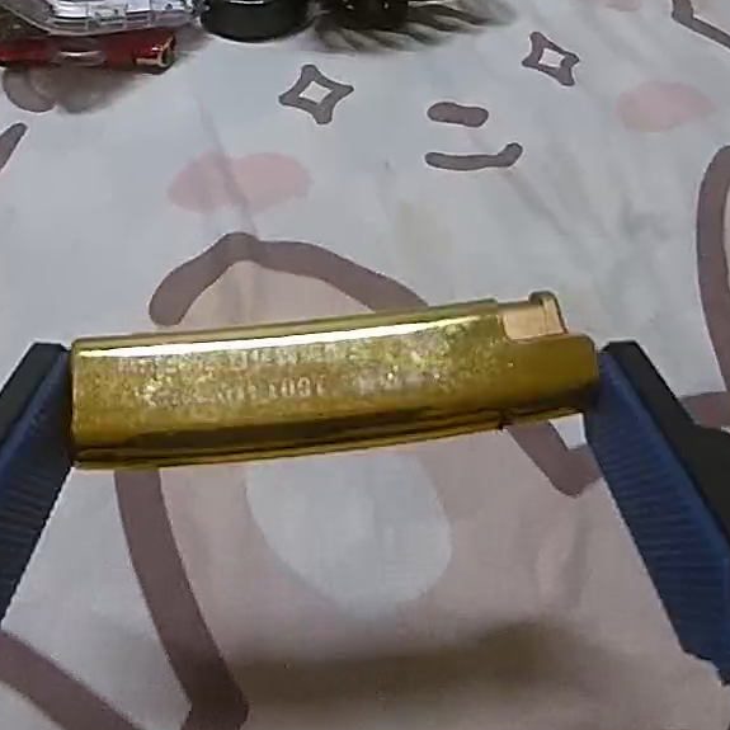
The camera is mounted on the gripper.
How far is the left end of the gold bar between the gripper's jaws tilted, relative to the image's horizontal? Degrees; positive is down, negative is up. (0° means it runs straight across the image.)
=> 7
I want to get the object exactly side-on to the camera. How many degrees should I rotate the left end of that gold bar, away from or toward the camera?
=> 0 deg
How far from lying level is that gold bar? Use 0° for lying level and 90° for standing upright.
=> 5 deg
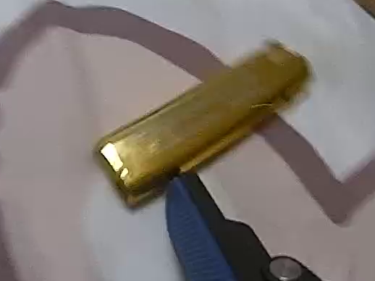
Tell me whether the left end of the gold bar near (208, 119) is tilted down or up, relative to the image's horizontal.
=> Down
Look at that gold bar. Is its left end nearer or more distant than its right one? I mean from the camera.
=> Nearer
